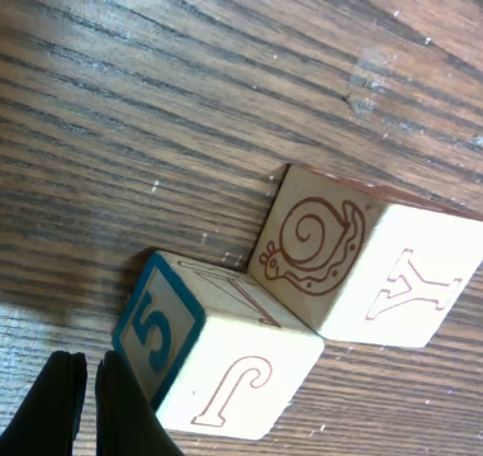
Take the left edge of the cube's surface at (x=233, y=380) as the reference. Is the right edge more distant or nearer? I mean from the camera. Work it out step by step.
Normal (right, down, forward): [0.52, 0.37, -0.77]
Result: More distant.
